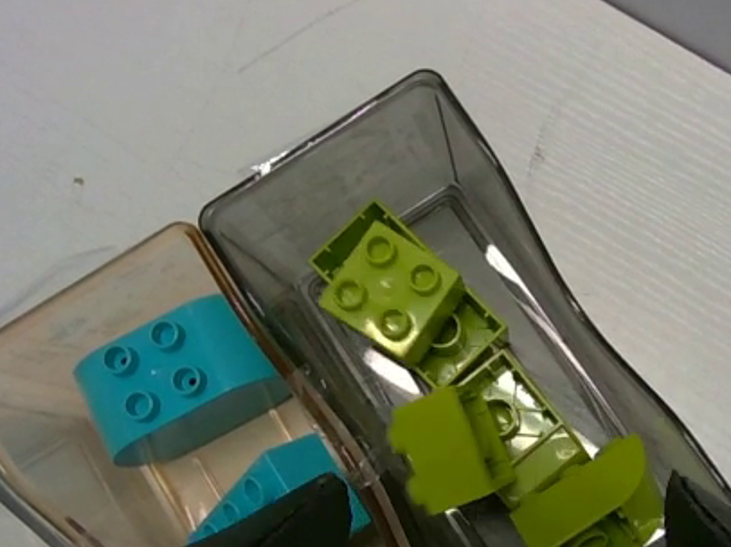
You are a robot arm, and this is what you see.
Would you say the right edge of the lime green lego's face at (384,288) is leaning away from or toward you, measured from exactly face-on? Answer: Toward.
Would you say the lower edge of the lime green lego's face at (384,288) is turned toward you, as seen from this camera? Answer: Yes.
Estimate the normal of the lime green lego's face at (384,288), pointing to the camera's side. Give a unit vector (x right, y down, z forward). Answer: (-0.28, -0.30, -0.91)
